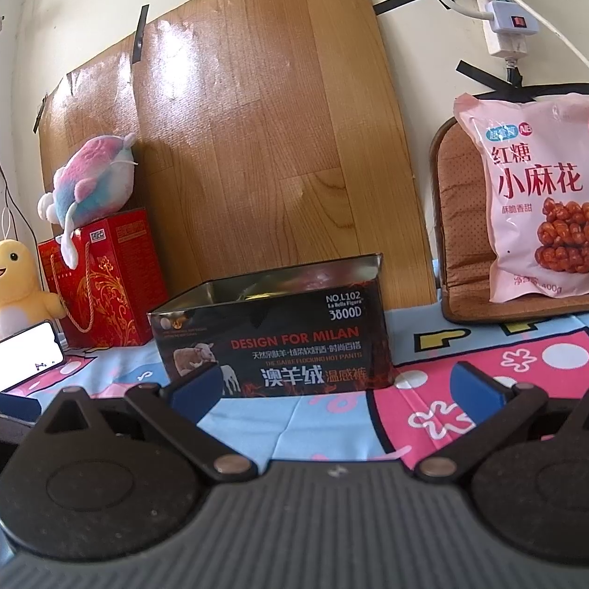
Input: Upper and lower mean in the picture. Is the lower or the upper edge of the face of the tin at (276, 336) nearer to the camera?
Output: upper
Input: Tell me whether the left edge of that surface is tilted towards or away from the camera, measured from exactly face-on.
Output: away
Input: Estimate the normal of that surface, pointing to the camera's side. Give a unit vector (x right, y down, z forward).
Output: x=-0.25, y=0.28, z=-0.93
